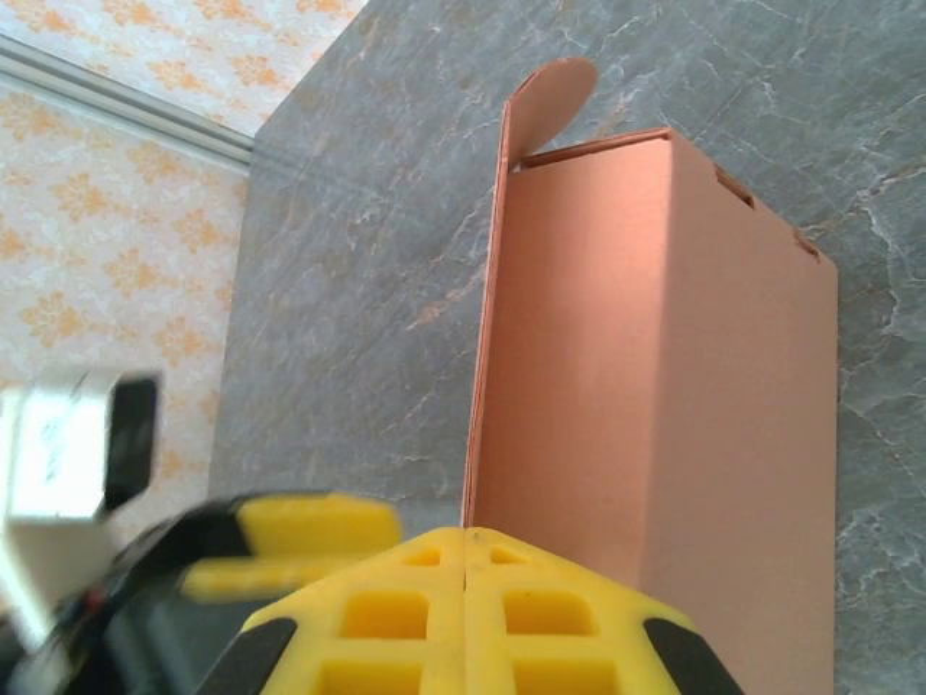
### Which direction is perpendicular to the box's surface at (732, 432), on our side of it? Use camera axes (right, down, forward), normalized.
(0.63, -0.02, -0.77)

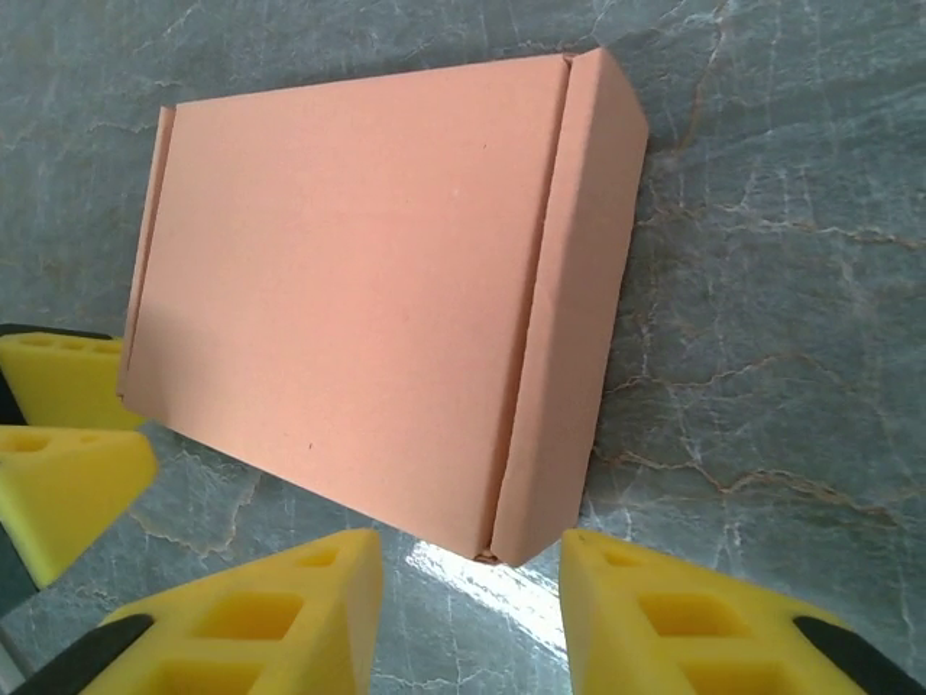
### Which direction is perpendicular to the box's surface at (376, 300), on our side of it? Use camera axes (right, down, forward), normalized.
(-0.54, -0.07, -0.84)

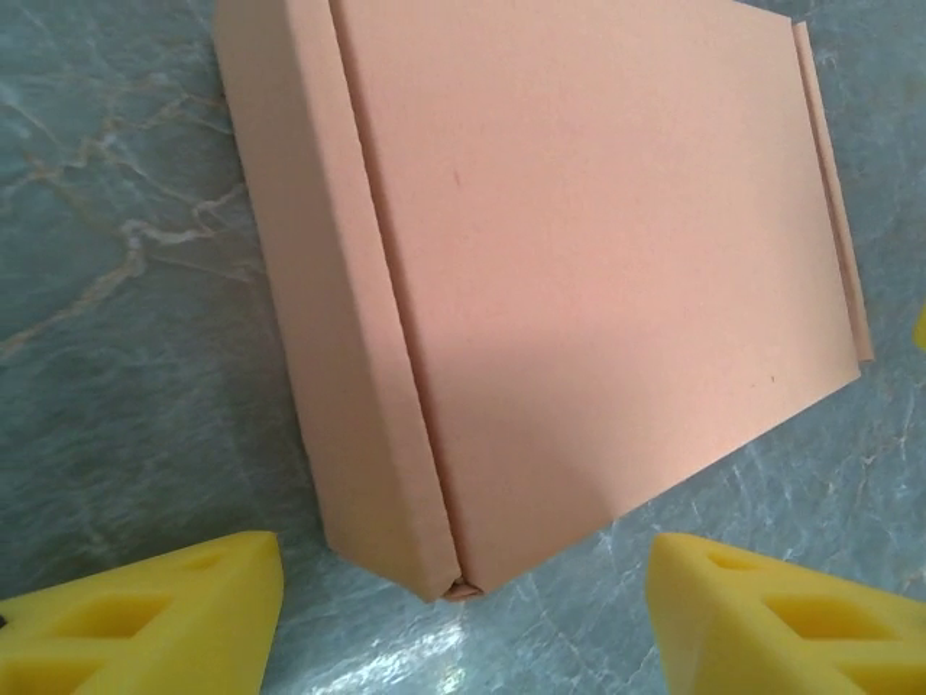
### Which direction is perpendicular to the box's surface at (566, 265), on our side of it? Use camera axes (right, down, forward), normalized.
(0.56, -0.11, -0.82)

